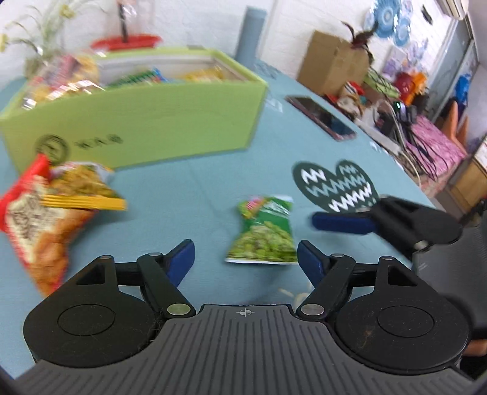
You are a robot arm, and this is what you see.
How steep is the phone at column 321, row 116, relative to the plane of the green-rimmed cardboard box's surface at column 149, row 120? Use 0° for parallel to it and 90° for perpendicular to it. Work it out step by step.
Ends: left column 288, row 93; right column 352, row 141
Axis, right to left (right, down, forward): (-0.56, -0.70, 0.45)
Other normal: (0.43, 0.74, -0.52)
Result: 81°
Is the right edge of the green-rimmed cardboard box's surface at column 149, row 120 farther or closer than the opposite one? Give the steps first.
Normal (right, down, forward): (0.43, 0.74, -0.52)
Result: Farther
